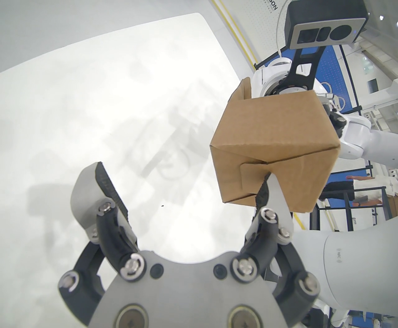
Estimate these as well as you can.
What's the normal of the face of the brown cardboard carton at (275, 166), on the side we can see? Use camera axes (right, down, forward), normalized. [-0.31, 0.69, -0.65]
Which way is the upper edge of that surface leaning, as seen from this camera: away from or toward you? Toward
